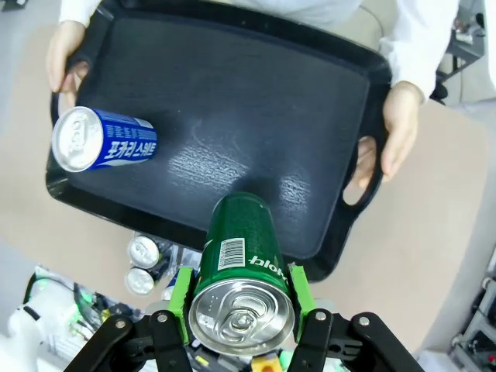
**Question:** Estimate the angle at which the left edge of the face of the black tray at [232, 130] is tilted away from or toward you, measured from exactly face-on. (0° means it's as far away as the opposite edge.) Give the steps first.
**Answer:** Normal (right, down, forward): x=-0.02, y=0.11, z=-0.99
Result: 5 degrees away.

